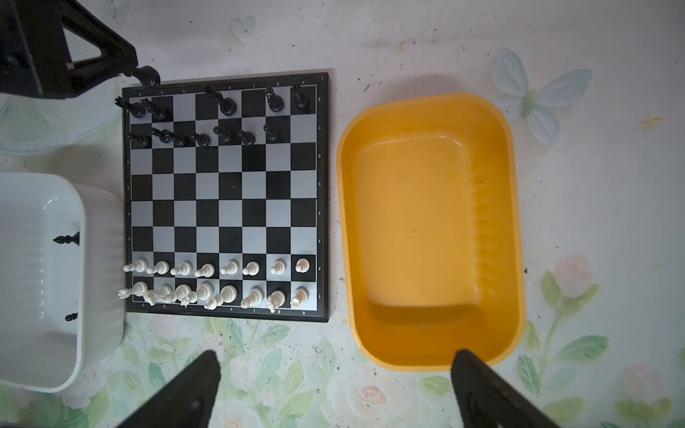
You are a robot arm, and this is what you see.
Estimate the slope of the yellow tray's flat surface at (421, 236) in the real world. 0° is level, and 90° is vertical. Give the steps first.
Normal (right, down, forward): [-0.08, -0.02, -1.00]
Up: [-0.09, -0.03, -1.00]
Result: 1°
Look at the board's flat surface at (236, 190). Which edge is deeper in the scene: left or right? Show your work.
Normal (right, down, forward): [-0.10, -0.03, -0.99]
Result: The left edge
